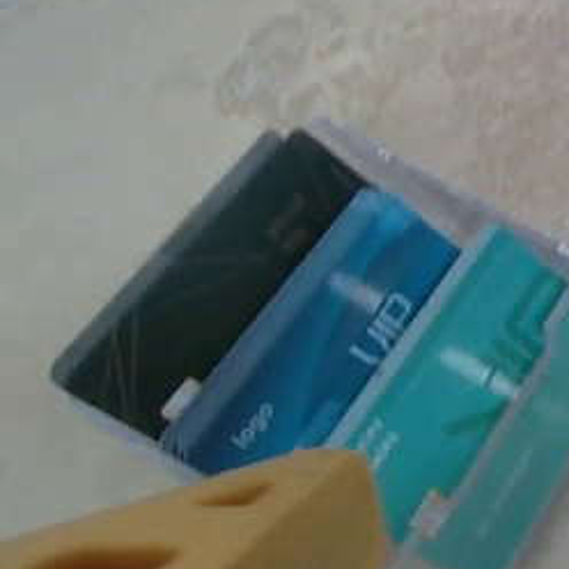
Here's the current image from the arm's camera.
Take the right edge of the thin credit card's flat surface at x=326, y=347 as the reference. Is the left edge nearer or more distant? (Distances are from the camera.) Nearer
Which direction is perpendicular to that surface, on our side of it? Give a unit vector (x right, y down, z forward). (0.18, 0.00, -0.98)
